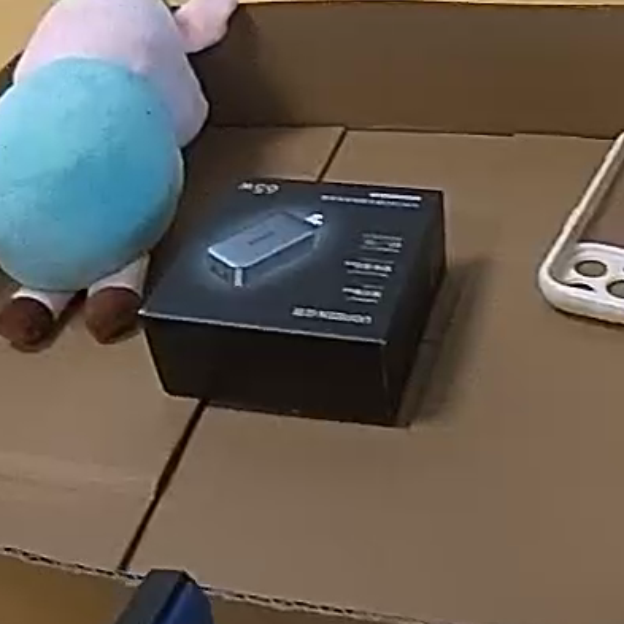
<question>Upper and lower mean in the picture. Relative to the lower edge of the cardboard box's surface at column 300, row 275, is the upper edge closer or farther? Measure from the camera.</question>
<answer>Farther.</answer>
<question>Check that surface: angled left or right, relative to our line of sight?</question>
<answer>Left.</answer>
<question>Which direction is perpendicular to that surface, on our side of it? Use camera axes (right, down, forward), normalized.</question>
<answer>x=-0.16, y=-0.75, z=-0.65</answer>
